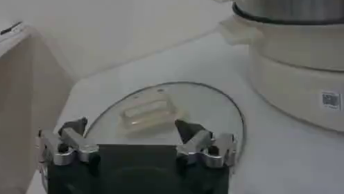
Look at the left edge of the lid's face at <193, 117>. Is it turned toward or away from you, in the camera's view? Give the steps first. Normal (right, down, forward): [-0.26, -0.78, -0.57]
Result: Away.
